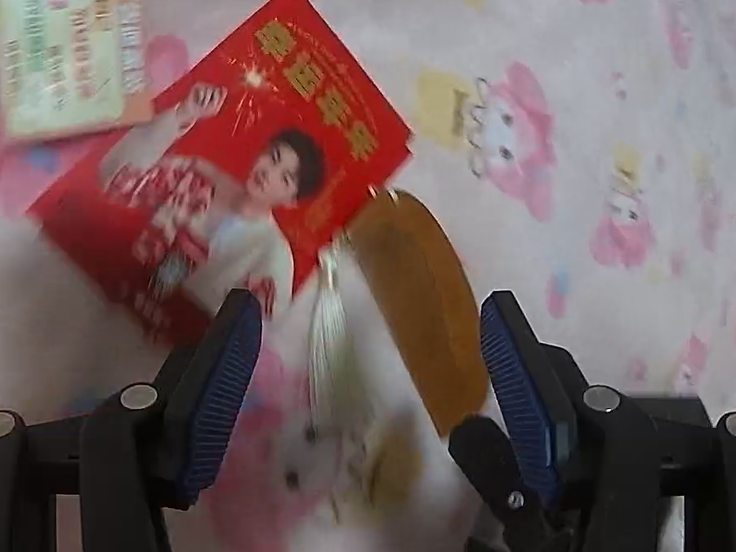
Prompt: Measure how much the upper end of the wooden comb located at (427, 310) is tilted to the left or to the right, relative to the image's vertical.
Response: To the left by 19°

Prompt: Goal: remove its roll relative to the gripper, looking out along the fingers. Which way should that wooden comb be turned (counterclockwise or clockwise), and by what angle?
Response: Turn it clockwise by 20°

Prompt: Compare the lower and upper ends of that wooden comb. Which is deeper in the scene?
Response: The lower end

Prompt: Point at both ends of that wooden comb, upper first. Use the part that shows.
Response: (385, 190) and (469, 429)

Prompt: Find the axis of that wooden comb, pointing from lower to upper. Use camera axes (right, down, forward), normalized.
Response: (-0.33, -0.91, -0.25)

